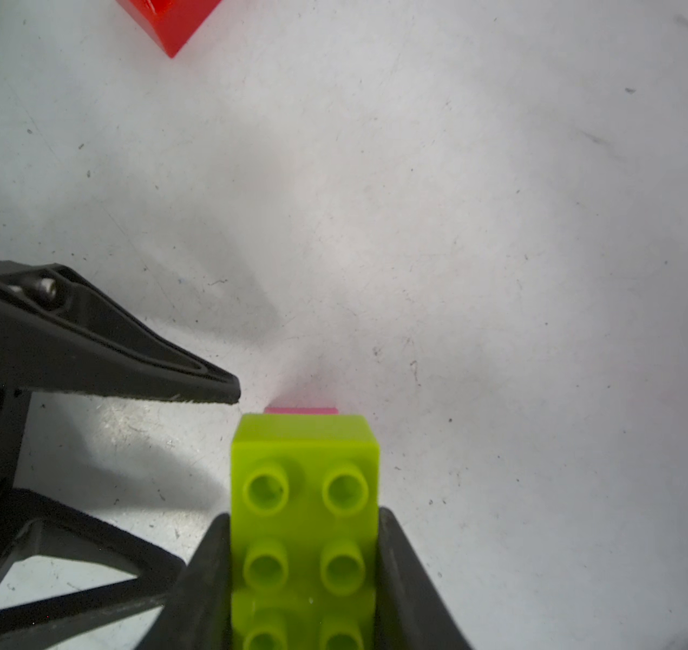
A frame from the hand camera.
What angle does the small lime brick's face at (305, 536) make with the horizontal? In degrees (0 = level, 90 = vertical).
3°
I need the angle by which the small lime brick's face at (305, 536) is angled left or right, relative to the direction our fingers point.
Right by 3°
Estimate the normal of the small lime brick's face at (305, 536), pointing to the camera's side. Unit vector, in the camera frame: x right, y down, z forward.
[0.16, 0.05, -0.99]
